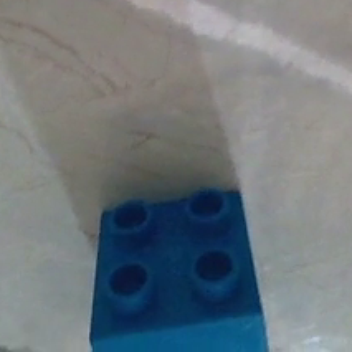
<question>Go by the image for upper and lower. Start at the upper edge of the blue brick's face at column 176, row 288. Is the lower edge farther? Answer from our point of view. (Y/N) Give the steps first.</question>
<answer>Normal (right, down, forward): (-0.12, -0.70, -0.71)
Result: N</answer>
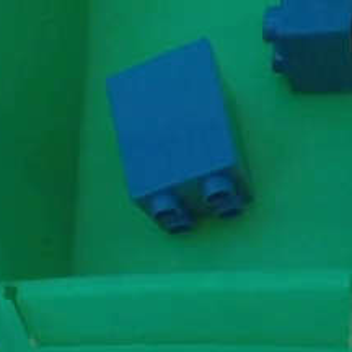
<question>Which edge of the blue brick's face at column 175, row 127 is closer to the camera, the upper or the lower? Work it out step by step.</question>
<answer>Normal (right, down, forward): (-0.31, -0.35, -0.88)
Result: Lower</answer>
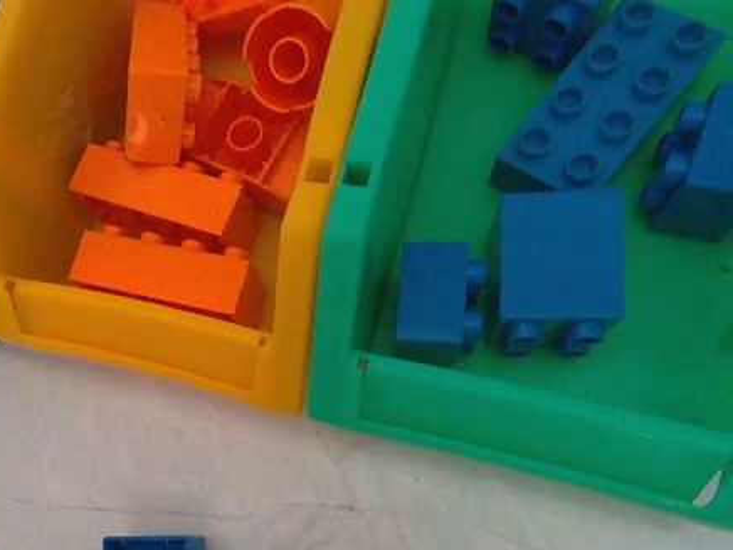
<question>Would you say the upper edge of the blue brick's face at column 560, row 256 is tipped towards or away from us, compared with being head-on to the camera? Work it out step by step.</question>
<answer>Normal (right, down, forward): (-0.07, -0.33, -0.94)
Result: Away</answer>
